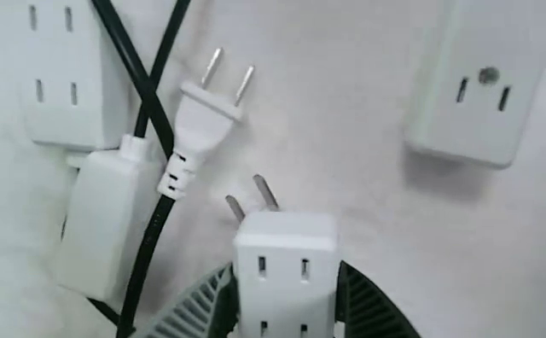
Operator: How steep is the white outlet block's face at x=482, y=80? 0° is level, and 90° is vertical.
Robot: 5 degrees.
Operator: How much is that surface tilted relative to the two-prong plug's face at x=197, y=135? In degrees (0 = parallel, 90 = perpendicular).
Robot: 5 degrees.
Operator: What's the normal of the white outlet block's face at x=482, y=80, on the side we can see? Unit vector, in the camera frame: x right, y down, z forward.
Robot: (-0.05, 0.19, -0.98)
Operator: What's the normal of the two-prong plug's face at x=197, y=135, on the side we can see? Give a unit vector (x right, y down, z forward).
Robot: (0.00, 0.12, -0.99)
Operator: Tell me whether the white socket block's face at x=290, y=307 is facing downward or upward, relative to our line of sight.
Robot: Downward.
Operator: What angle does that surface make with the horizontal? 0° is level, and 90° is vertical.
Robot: 5 degrees.
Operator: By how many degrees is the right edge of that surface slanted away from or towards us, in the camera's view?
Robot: 6 degrees towards us.
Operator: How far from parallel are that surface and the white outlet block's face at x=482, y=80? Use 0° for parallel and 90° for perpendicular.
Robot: 6 degrees.
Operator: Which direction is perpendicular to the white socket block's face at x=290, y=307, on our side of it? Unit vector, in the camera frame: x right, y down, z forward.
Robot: (-0.13, 0.24, -0.96)
